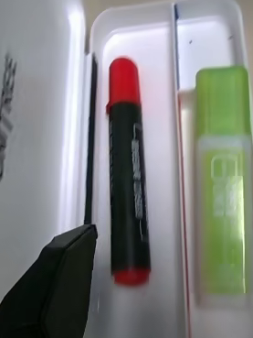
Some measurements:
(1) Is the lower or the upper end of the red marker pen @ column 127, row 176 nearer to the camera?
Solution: the lower end
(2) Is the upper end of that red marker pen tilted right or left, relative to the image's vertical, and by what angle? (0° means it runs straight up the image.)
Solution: 2° left
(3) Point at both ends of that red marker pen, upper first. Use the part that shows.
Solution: column 123, row 58 and column 131, row 285
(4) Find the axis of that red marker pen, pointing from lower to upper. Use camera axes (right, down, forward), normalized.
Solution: (-0.02, -0.90, 0.44)
